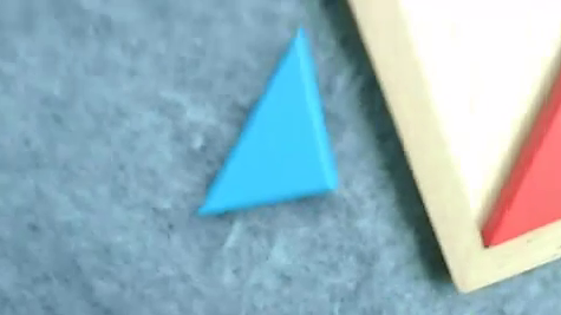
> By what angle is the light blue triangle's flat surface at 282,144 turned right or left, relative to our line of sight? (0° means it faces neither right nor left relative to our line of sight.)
Left by 9 degrees.
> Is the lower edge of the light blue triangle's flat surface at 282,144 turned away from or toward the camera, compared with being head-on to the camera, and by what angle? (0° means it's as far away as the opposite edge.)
Away from the camera by 5 degrees.
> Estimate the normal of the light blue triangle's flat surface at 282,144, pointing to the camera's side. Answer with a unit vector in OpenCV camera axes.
(-0.16, 0.12, -0.98)
